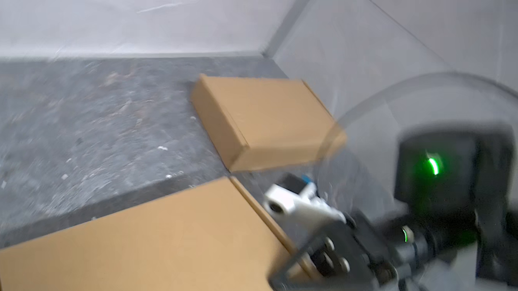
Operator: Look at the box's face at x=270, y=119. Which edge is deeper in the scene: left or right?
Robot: right
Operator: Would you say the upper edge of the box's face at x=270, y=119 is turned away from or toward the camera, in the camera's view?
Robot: away
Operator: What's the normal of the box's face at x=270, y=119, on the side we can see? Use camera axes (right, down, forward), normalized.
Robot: x=0.57, y=-0.65, z=-0.51
